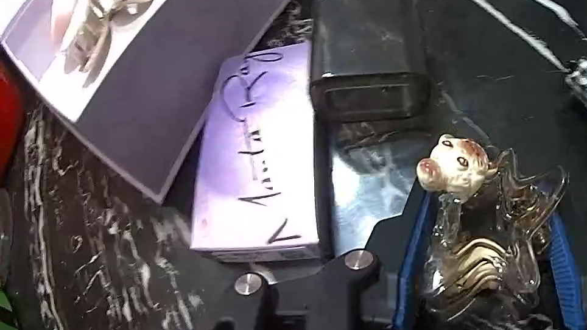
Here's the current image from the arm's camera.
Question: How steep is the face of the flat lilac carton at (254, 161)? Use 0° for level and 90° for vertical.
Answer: 1°

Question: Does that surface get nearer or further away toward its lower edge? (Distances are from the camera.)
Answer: nearer

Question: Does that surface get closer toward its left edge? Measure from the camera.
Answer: no

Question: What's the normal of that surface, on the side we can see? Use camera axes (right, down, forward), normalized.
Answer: [-0.33, -0.44, -0.84]

